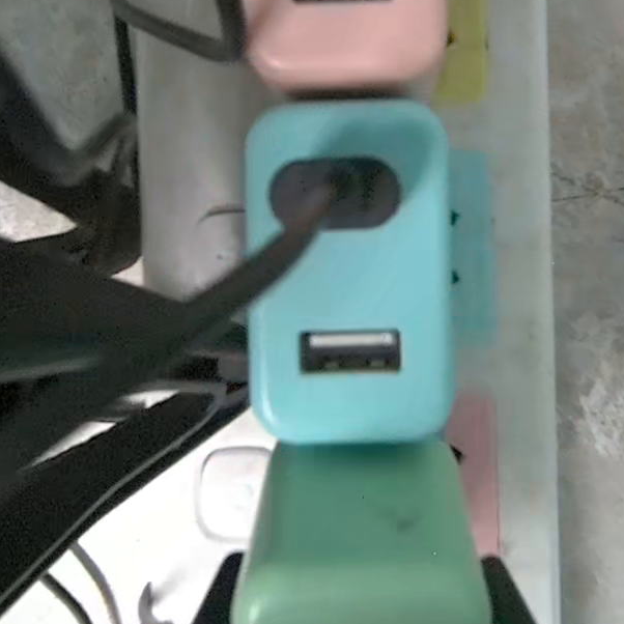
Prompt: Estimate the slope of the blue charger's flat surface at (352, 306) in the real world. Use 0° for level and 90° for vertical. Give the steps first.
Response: Normal (right, down, forward): (-0.04, 0.16, -0.99)
Up: (-0.04, 0.14, -0.99)
Result: 1°.

